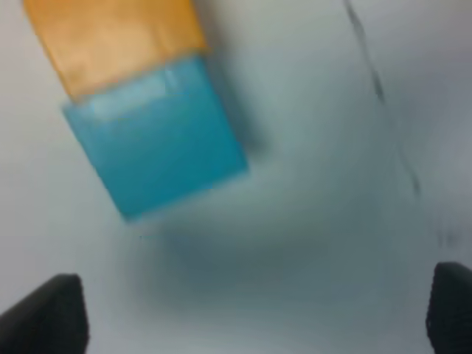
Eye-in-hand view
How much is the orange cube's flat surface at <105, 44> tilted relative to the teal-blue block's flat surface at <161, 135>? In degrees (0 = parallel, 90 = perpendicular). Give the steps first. Normal (right, down, forward): x=0.06, y=0.24, z=-0.97
Other normal: x=0.07, y=0.24, z=-0.97
Result: 0 degrees
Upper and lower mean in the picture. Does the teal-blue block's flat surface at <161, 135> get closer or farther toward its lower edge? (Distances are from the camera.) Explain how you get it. Normal (right, down, forward): x=0.07, y=0.24, z=-0.97
Result: Farther
